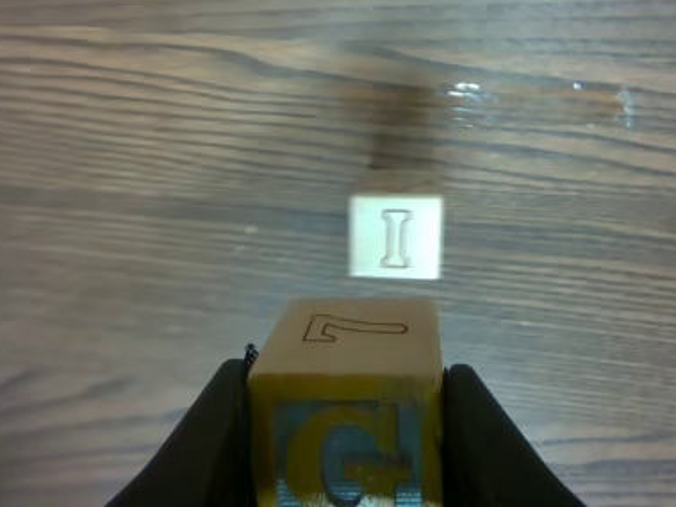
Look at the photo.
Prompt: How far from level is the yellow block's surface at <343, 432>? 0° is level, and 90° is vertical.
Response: 8°

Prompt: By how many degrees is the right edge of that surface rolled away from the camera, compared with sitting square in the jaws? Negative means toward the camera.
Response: -3

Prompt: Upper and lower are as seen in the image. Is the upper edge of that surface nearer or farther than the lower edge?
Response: nearer

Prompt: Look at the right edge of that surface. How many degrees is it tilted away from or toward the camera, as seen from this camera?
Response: 7° toward

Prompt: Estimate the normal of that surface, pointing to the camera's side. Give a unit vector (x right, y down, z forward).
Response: x=-0.12, y=0.13, z=-0.98

